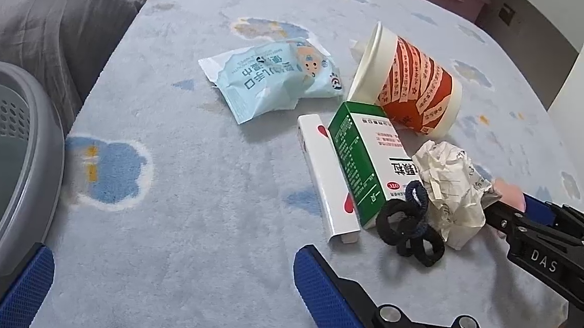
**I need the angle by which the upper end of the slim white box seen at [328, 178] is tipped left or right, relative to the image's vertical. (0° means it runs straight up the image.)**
Left by 17°.

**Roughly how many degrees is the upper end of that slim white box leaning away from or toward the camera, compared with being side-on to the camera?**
Away by 32°.

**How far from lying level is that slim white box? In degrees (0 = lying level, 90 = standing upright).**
1°.

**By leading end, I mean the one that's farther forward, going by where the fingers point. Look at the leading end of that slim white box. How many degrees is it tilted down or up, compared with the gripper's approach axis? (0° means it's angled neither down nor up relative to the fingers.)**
Up by 37°.

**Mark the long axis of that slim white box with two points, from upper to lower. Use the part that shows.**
[306, 113] and [346, 245]

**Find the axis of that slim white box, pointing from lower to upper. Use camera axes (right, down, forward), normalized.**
(-0.21, -0.80, 0.57)

